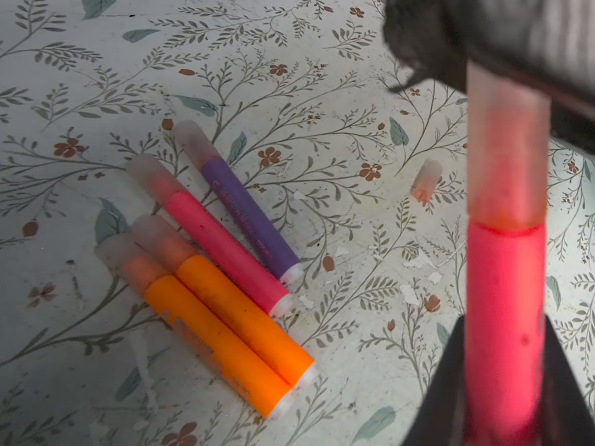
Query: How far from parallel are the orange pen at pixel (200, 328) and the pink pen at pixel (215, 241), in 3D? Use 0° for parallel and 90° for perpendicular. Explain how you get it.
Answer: Ends: left (108, 237); right (284, 411)
Axis, right to left (right, down, forward): x=-0.68, y=-0.67, z=0.30
Other ends: upper (132, 158); lower (287, 313)
Other axis, lower to upper: x=-0.66, y=-0.68, z=0.31
Result: 1 deg
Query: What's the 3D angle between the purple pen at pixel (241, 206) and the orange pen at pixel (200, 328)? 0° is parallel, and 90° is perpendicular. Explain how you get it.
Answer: Ends: upper (179, 122); lower (297, 282)
Axis, lower to upper (right, down, forward): x=-0.56, y=-0.75, z=0.35
Other ends: left (108, 237); right (284, 411)
Other axis, right to left: x=-0.68, y=-0.67, z=0.30
Result: 8 deg
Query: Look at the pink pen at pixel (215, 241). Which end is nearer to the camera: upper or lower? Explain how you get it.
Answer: Ends: upper (132, 158); lower (287, 313)
Axis, lower to upper (right, down, forward): x=-0.66, y=-0.68, z=0.31
Result: the lower end
